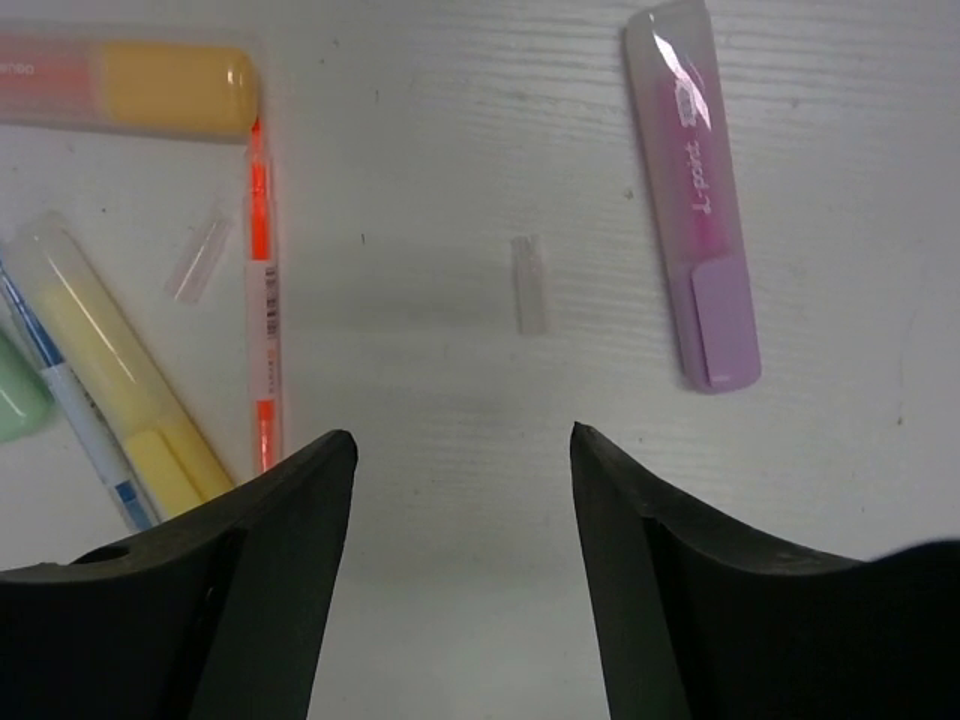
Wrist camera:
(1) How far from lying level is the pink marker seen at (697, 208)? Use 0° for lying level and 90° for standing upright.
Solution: 4°.
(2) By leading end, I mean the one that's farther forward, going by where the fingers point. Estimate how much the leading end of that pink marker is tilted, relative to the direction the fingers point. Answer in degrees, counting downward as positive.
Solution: -53
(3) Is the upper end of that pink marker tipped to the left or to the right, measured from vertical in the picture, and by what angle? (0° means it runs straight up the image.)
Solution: 7° to the left.
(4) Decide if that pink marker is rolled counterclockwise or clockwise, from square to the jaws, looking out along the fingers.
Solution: Counterclockwise.
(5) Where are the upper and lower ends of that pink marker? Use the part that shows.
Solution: (670, 2) and (719, 392)
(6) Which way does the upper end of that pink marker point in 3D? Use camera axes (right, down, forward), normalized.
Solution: [-0.20, -0.96, -0.21]
